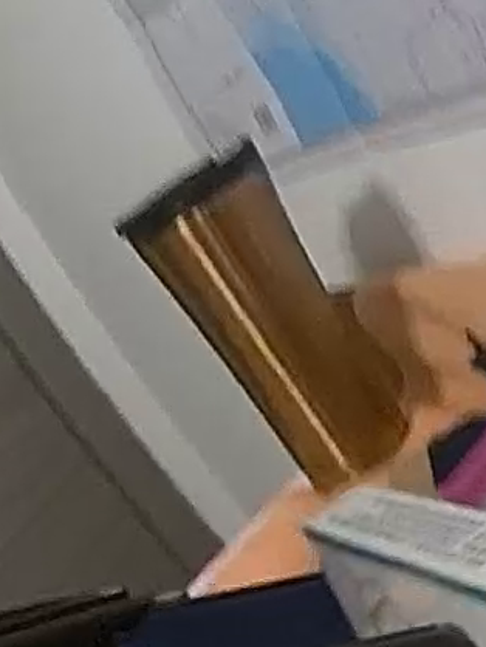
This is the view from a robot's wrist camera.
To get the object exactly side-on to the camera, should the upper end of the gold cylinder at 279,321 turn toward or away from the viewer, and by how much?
turn it away from the viewer by 20 degrees
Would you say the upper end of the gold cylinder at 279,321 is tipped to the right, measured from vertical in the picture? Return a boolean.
false
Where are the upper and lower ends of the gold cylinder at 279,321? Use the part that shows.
179,176 and 383,465
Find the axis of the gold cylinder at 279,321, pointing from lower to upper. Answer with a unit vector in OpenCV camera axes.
[-0.58, -0.76, -0.31]
